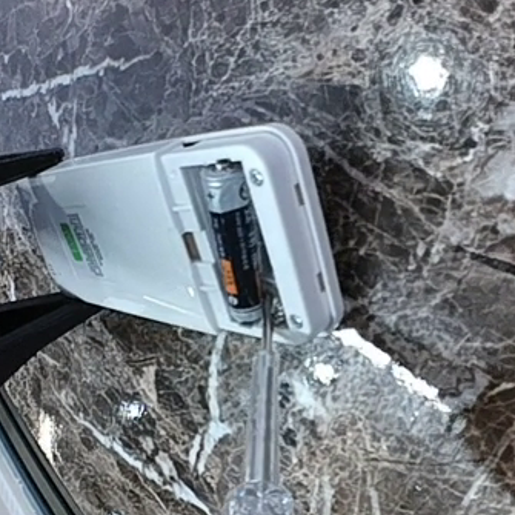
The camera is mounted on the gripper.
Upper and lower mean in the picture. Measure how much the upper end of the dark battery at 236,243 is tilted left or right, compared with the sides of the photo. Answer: Left by 9 degrees.
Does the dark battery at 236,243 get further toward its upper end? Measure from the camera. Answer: No.
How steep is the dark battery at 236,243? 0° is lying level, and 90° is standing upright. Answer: 18 degrees.
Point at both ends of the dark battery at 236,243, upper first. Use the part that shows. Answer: 224,161 and 248,325
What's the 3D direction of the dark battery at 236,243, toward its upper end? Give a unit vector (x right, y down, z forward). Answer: x=-0.12, y=-0.91, z=-0.40
